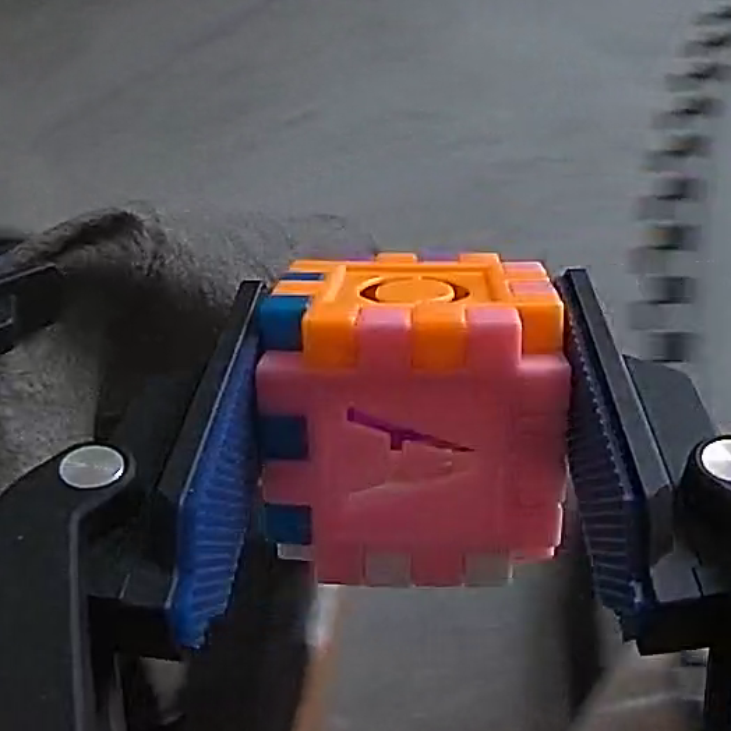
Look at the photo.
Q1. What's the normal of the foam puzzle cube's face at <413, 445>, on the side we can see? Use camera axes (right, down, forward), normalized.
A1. x=-0.16, y=0.30, z=-0.94

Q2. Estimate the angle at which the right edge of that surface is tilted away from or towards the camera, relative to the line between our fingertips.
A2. towards the camera by 6 deg

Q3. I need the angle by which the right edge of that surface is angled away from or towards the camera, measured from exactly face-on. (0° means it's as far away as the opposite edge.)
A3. towards the camera by 6 deg

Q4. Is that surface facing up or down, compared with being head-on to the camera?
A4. down

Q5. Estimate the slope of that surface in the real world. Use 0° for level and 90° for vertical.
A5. 43 deg

